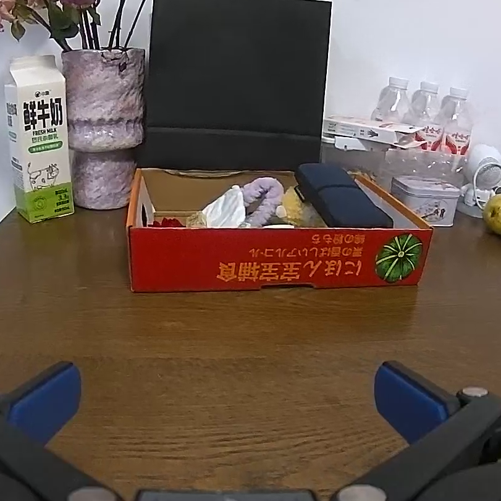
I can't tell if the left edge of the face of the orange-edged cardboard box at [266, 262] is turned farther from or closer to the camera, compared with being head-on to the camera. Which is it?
Closer.
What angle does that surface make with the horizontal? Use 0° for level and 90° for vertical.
87°.
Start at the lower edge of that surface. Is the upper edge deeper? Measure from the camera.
No.
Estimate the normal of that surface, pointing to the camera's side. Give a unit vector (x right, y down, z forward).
(0.18, 0.46, -0.87)
